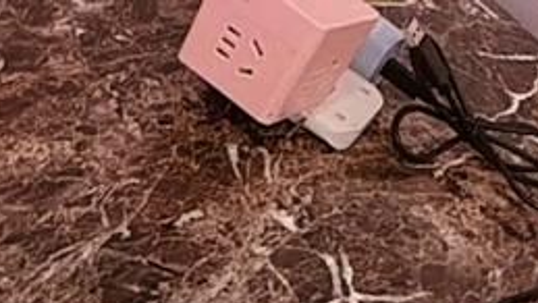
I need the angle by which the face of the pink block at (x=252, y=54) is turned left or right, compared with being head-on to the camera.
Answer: 34° left
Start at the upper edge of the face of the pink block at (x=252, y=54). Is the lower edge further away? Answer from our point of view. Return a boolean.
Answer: true
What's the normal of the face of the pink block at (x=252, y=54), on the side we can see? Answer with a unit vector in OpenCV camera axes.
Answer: x=-0.54, y=0.29, z=-0.79
